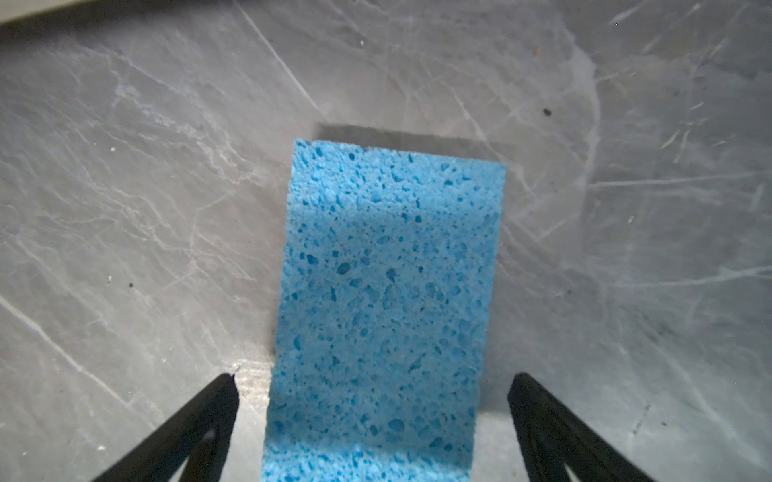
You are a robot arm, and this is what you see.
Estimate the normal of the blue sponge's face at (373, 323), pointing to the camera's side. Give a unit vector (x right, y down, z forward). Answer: [0.01, 0.03, -1.00]
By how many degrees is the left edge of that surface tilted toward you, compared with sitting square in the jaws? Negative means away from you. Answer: -2
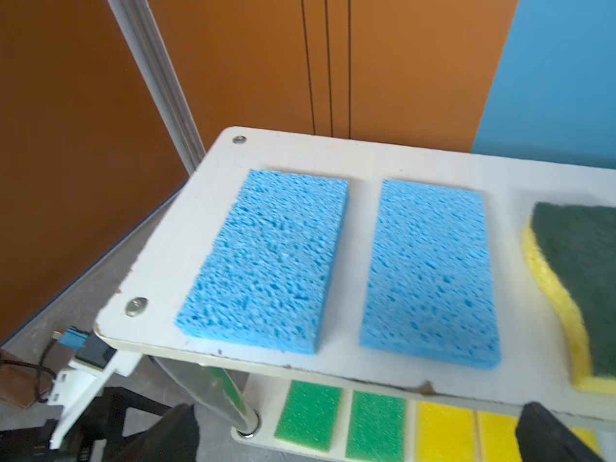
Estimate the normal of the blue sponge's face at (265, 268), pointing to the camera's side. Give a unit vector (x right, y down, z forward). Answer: [-0.10, -0.65, -0.75]
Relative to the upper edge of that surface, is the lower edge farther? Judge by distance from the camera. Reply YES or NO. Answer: NO
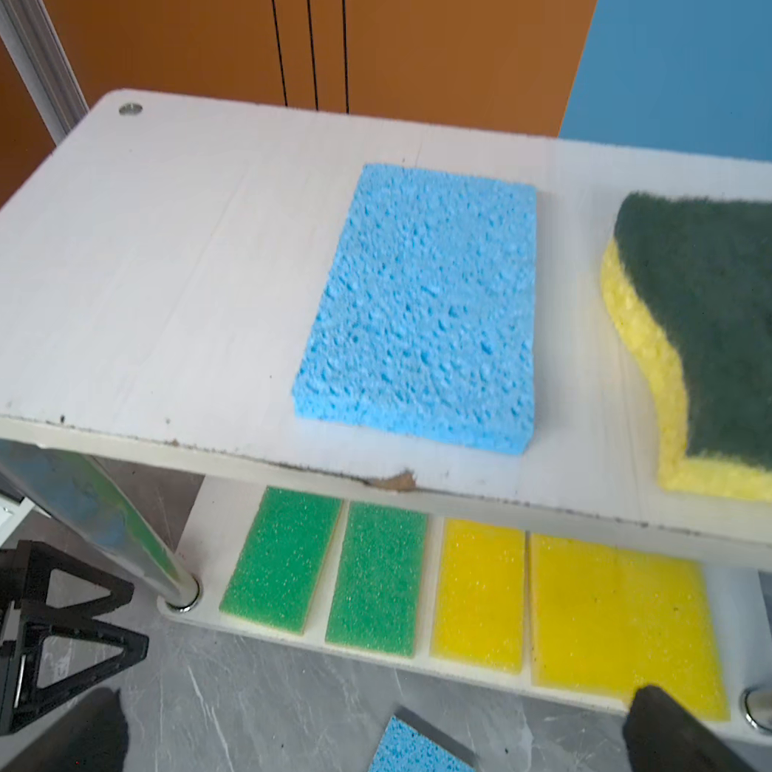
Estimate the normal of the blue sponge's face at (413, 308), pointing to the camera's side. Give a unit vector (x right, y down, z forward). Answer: [0.03, -0.61, -0.80]
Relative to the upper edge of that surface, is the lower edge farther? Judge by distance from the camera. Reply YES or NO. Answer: NO
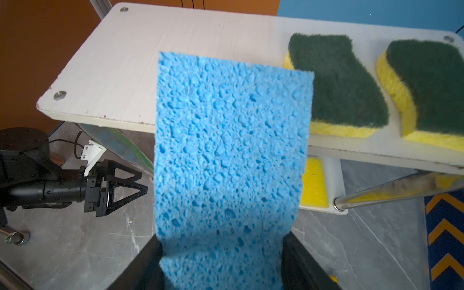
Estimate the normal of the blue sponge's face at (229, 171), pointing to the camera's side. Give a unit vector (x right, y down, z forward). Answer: [0.10, 0.13, -0.99]
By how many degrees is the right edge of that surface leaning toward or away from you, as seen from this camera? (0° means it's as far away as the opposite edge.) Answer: 5° away from me
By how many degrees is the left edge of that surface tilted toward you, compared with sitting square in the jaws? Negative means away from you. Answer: 3
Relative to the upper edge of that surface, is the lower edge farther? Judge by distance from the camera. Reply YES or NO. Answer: YES
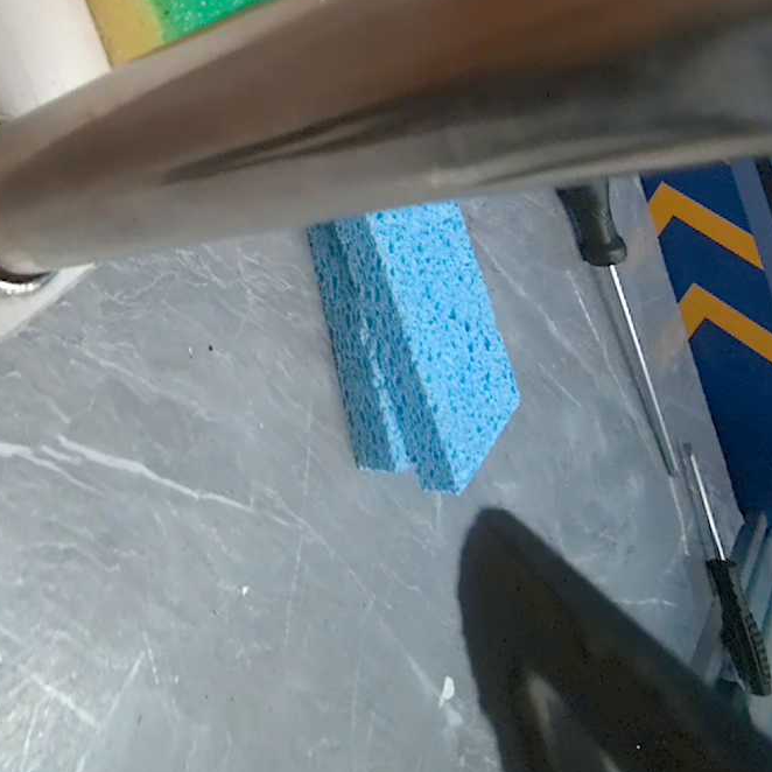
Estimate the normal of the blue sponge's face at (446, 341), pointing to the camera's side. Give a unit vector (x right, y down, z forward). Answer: [0.87, -0.06, -0.49]
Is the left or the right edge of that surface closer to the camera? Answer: the left edge
